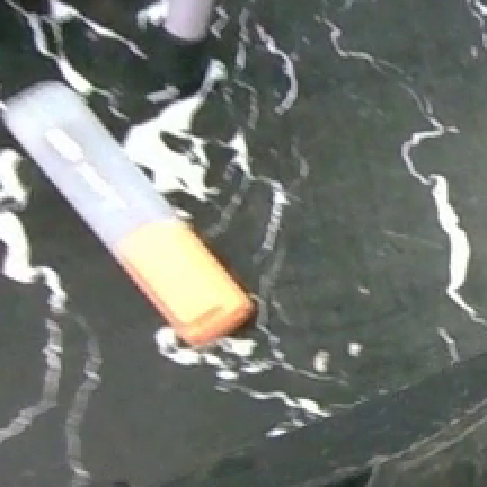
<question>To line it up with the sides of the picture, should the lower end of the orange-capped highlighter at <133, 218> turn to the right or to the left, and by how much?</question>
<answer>turn it left by 39°</answer>
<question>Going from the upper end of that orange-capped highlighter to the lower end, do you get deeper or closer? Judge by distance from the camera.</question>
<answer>closer</answer>
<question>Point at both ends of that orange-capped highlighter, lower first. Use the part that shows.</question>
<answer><227, 334> and <27, 90></answer>
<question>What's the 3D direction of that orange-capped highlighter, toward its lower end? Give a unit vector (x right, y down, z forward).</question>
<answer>x=0.50, y=0.72, z=-0.49</answer>
